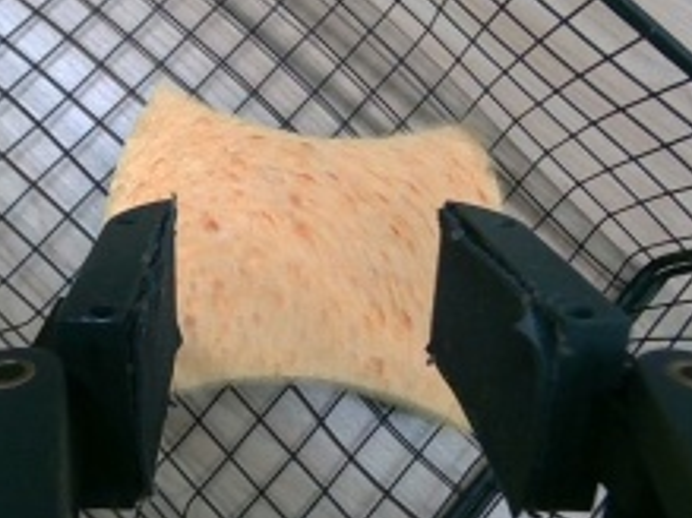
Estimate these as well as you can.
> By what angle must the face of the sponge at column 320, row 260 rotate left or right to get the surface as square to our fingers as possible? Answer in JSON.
{"turn": "none", "degrees": 0}
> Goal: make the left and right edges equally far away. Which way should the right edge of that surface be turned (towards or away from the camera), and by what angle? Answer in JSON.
{"turn": "towards", "degrees": 6}
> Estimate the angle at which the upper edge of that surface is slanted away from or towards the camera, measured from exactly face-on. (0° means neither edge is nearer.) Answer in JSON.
{"direction": "away", "degrees": 2}
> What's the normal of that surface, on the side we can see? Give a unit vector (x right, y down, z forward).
(0.15, -0.03, -0.99)
